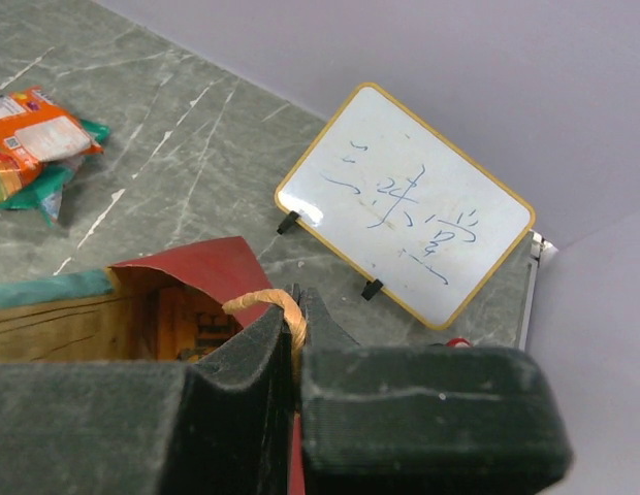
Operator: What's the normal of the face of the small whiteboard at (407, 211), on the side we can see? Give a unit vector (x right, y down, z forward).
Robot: x=-0.05, y=0.04, z=-1.00
